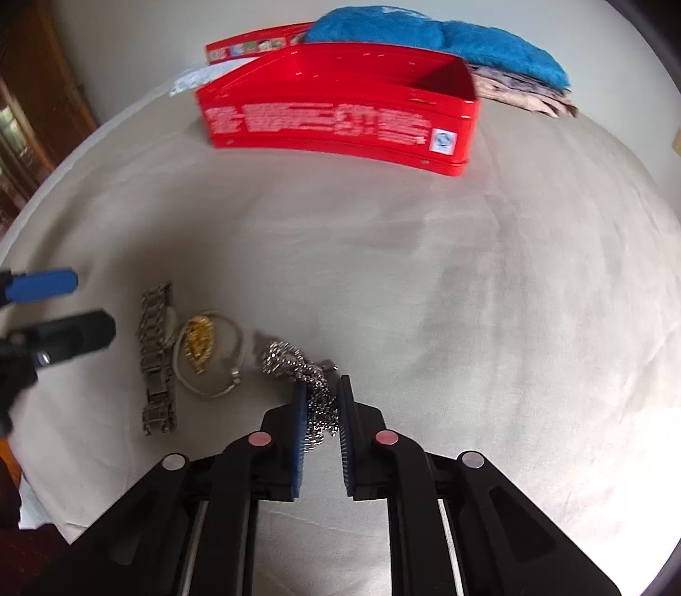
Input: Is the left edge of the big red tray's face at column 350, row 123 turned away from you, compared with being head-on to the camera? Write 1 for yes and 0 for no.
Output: 1
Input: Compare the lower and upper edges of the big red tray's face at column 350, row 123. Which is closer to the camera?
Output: upper
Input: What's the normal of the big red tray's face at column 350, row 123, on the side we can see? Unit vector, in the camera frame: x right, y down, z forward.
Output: (-0.32, 0.81, -0.49)
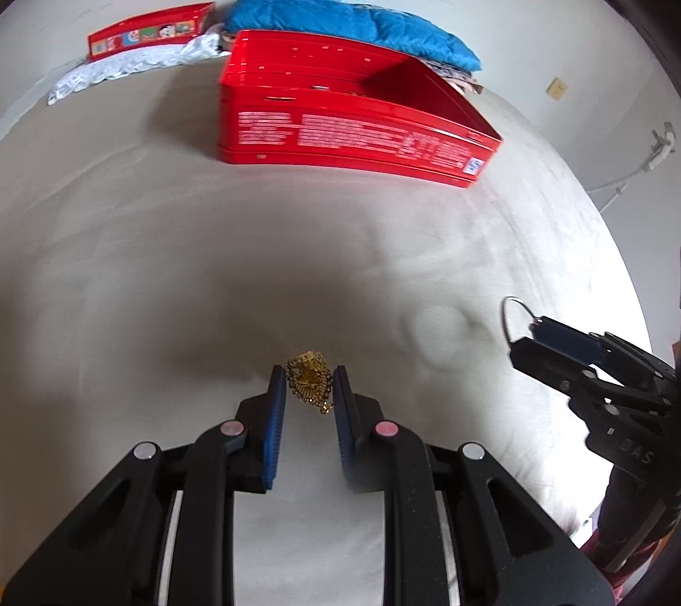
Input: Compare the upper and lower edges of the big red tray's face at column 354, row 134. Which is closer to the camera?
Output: upper
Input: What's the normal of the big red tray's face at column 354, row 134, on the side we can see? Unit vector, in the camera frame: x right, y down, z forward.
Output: (0.17, 0.90, -0.41)
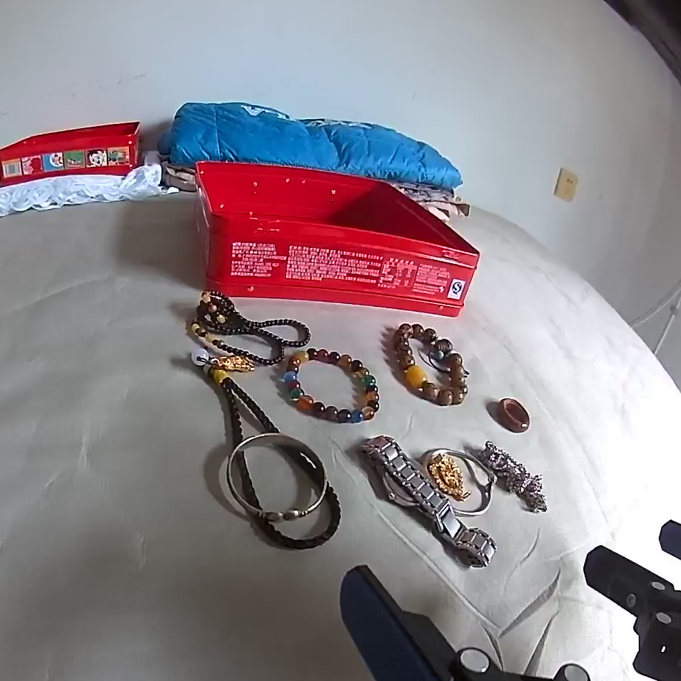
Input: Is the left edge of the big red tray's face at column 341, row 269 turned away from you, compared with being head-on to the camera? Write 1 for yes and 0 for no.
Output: 0
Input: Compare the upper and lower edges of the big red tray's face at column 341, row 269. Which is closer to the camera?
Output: upper
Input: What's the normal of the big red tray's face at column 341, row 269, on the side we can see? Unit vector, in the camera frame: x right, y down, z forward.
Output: (0.29, 0.56, -0.78)
